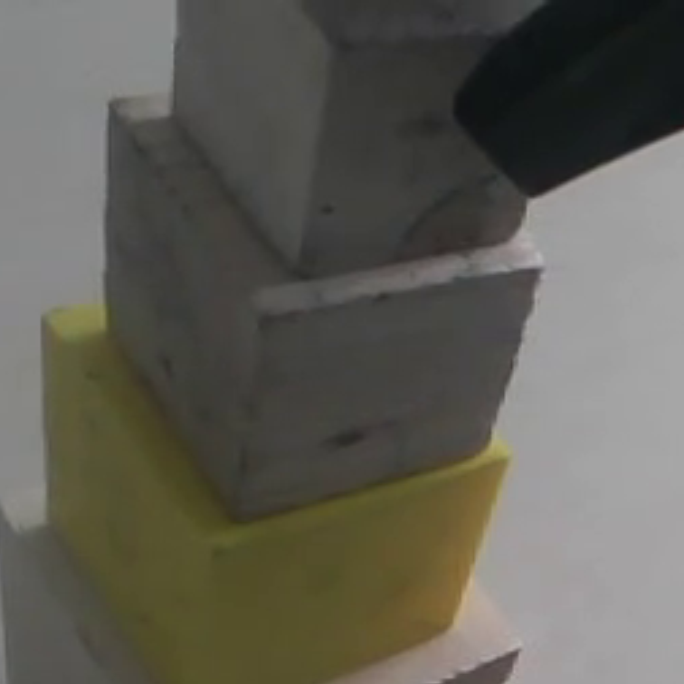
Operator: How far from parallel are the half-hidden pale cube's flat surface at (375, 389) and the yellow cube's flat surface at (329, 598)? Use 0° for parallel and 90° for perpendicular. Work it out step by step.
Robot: Normal (right, down, forward): [0.45, 0.66, -0.60]
Other normal: [0.47, 0.66, -0.59]
Result: 1 deg
